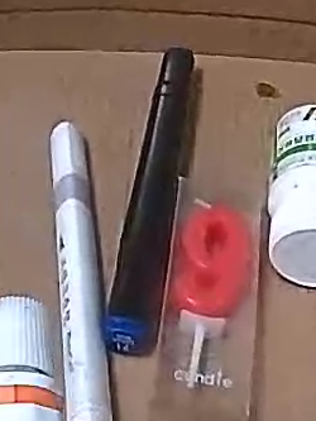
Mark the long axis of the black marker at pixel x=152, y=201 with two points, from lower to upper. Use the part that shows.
x=124, y=354 and x=177, y=48
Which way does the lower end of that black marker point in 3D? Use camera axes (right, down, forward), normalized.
x=-0.13, y=0.72, z=-0.68
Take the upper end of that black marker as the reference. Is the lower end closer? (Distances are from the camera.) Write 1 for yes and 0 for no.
1
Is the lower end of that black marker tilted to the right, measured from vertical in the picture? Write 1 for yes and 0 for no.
0
